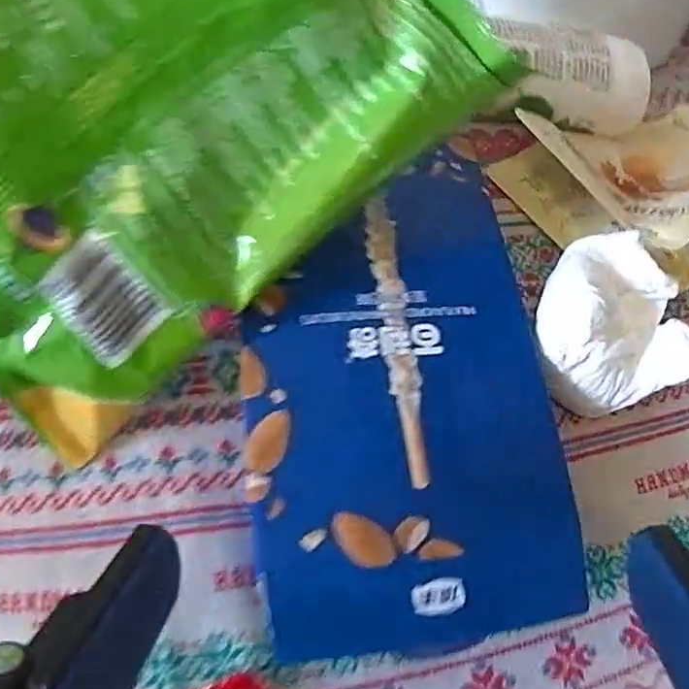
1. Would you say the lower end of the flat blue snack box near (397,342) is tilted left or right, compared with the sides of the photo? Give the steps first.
Ends: lower (422,489); upper (372,195)
Result: right
